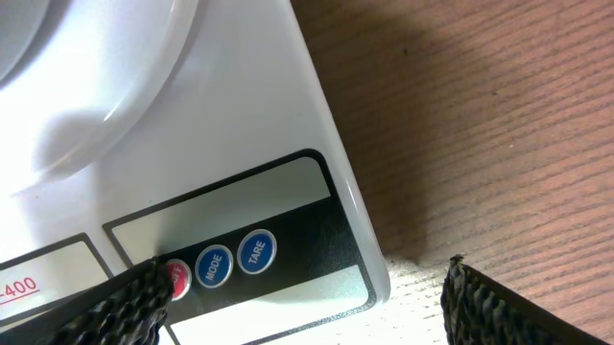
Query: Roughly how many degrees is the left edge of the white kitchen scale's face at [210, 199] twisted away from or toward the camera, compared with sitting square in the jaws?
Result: Toward by 1°
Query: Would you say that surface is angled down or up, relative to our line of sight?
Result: Down
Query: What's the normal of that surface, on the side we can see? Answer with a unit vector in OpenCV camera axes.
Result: [0.01, 0.23, -0.97]
